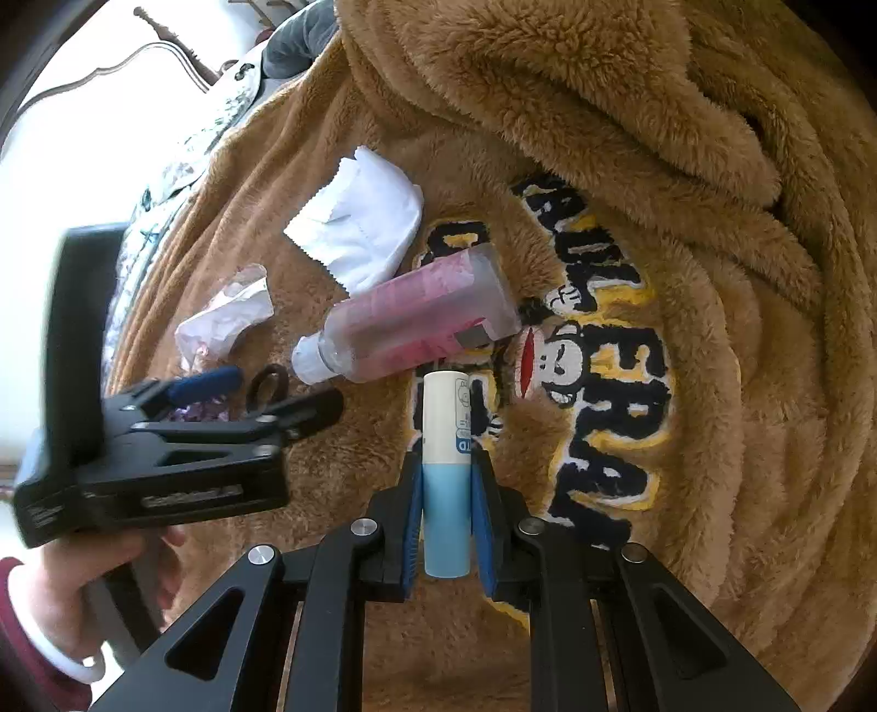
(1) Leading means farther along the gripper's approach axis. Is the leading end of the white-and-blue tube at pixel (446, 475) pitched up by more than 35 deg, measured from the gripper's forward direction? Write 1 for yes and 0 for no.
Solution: 1
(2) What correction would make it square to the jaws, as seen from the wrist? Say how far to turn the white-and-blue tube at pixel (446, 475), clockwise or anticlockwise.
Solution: Turn it clockwise by 2 deg.
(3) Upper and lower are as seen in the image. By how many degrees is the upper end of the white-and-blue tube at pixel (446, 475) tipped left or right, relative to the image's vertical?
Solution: Left by 2 deg.
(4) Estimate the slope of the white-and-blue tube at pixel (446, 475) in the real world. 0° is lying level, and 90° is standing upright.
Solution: 4 deg.
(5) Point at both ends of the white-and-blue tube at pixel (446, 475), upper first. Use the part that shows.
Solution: (444, 370) and (449, 578)
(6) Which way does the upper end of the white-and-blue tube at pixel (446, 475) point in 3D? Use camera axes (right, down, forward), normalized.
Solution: [-0.02, -0.92, 0.40]
